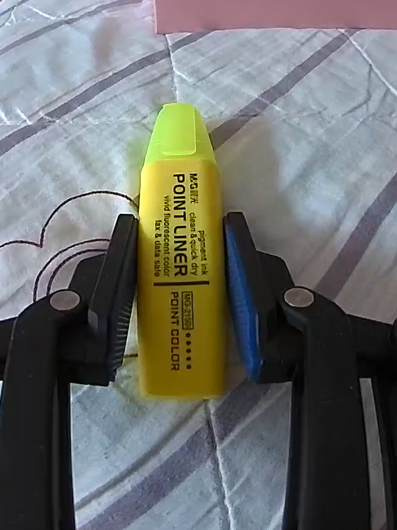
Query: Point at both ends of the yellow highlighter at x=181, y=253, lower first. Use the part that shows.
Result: x=187, y=401 and x=175, y=102
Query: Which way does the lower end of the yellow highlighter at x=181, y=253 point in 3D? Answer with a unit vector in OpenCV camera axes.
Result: x=0.06, y=0.95, z=-0.29
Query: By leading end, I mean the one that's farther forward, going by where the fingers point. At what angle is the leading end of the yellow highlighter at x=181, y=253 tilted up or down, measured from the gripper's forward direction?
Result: 37 degrees up
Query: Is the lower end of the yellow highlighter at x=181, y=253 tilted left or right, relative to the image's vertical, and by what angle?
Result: 2 degrees right
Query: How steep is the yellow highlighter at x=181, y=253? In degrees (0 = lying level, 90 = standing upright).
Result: 9 degrees
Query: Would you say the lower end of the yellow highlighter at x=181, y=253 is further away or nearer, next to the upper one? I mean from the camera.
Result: nearer
